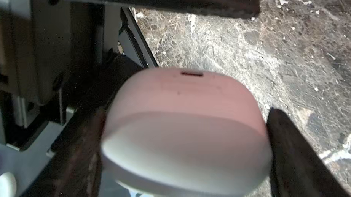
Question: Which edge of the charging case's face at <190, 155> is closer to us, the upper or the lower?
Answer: The upper edge.

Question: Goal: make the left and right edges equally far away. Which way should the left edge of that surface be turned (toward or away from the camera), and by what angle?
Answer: Turn it toward the camera by 3°.

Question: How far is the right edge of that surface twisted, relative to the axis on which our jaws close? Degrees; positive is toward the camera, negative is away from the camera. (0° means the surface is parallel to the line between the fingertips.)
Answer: 4

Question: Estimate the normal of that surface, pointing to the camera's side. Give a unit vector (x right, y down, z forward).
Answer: x=-0.08, y=0.60, z=-0.79

